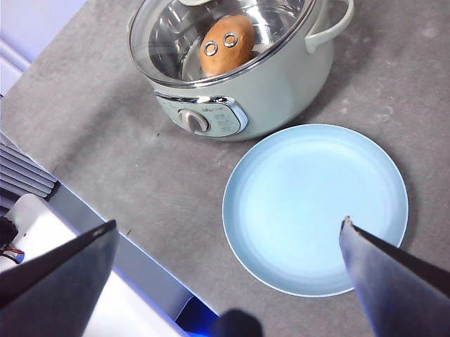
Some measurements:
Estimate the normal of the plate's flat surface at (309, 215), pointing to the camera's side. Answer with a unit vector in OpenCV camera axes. [-0.37, -0.42, -0.83]
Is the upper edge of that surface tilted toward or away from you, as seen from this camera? away
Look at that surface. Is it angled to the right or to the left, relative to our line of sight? left
